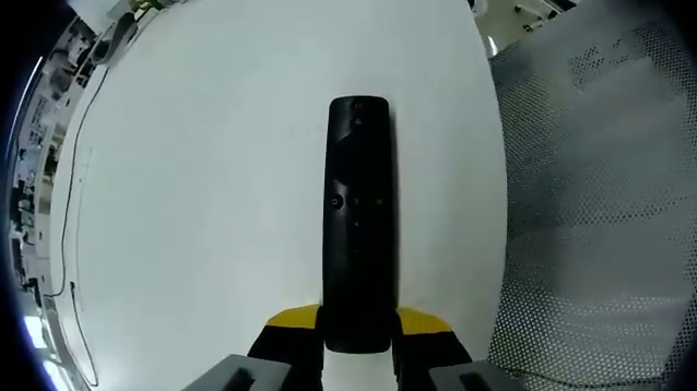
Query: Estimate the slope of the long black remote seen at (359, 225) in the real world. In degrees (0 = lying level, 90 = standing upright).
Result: 1 degree
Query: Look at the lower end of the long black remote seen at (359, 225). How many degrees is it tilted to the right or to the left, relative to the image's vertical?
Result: 1 degree left
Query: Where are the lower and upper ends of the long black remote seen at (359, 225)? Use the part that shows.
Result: (358, 353) and (360, 96)
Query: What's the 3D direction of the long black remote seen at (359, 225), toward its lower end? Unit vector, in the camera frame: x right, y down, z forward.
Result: (-0.02, 0.99, -0.17)
